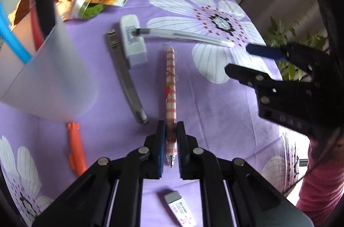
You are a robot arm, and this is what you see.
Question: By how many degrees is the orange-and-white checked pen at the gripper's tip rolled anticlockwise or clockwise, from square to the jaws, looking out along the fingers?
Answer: 1° anticlockwise

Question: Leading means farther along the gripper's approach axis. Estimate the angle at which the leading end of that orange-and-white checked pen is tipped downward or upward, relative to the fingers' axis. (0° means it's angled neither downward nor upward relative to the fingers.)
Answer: 56° upward

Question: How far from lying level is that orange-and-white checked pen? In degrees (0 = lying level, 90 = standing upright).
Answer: 0°

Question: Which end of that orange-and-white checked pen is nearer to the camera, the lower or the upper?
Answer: the lower end

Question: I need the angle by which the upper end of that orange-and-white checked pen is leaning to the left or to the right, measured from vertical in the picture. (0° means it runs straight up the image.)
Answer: 1° to the left

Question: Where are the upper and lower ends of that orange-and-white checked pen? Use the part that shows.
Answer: (170,47) and (172,167)

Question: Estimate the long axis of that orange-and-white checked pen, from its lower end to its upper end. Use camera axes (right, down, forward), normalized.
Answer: [-0.01, -0.99, 0.17]

